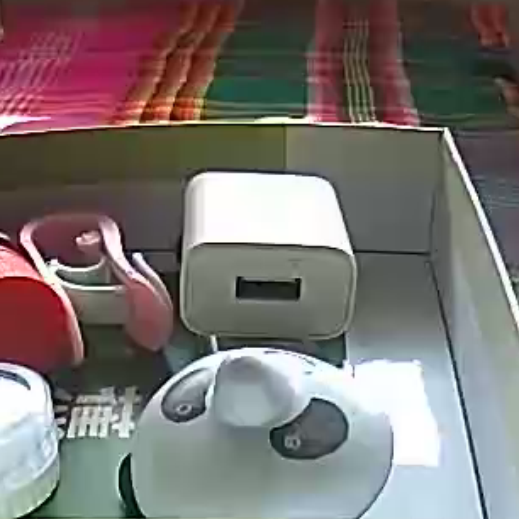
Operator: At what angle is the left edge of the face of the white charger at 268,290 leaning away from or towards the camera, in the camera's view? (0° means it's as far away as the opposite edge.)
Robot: 4° towards the camera
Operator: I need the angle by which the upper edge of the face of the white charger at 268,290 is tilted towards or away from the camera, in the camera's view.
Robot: 24° towards the camera
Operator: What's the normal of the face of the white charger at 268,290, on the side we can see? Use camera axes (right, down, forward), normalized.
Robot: x=0.05, y=0.38, z=-0.92
